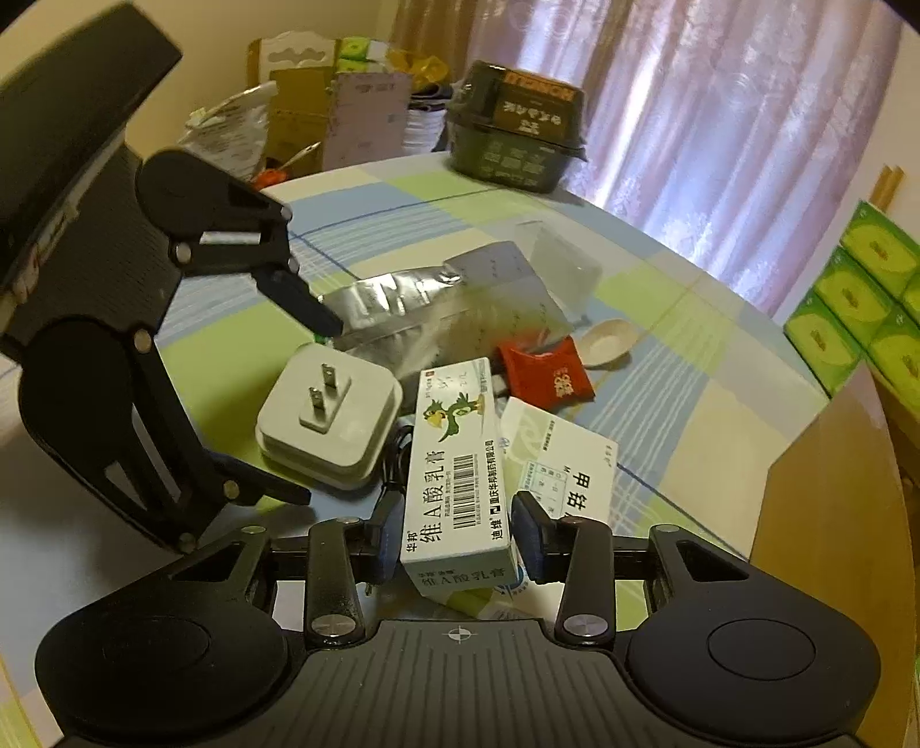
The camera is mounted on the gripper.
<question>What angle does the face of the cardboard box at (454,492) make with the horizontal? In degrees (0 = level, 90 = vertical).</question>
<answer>23°.</answer>
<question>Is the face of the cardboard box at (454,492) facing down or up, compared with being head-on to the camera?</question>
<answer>Up.</answer>
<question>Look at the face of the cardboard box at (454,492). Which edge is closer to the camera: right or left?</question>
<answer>The right edge.</answer>
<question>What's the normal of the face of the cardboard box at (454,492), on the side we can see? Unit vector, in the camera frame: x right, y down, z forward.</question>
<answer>(-0.18, -0.77, -0.61)</answer>
